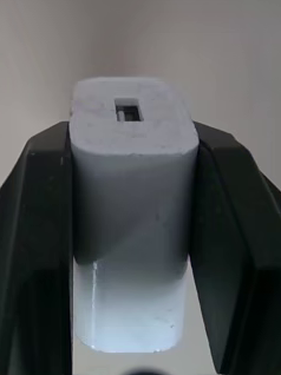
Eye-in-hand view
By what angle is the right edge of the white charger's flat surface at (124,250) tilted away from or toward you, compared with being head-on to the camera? 6 degrees away.
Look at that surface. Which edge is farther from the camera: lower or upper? Lower.
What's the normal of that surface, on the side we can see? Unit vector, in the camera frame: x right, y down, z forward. x=0.11, y=0.55, z=-0.83
